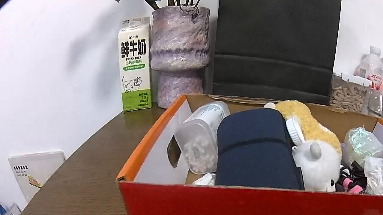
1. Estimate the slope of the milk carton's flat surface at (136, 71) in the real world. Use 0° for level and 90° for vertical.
89°.
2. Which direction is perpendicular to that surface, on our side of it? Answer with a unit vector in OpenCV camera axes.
[0.08, 0.25, -0.96]
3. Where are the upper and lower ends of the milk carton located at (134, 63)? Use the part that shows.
(134, 18) and (138, 110)
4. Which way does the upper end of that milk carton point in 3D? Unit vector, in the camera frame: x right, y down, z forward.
[-0.03, -0.97, -0.25]
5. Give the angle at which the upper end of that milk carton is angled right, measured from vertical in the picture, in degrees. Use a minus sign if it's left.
-2
